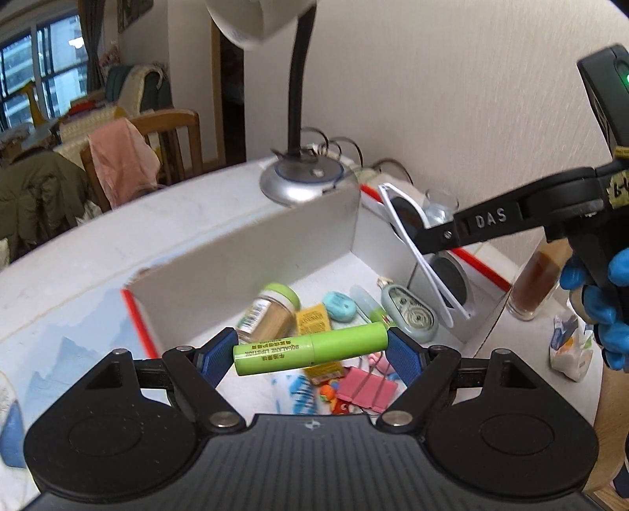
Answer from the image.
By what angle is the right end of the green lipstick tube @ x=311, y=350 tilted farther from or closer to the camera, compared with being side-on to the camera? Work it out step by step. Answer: Ends: right x=387, y=335; left x=234, y=361
Axis, left to right (right, down, forward): [0.98, -0.14, 0.13]
Result: farther by 4 degrees
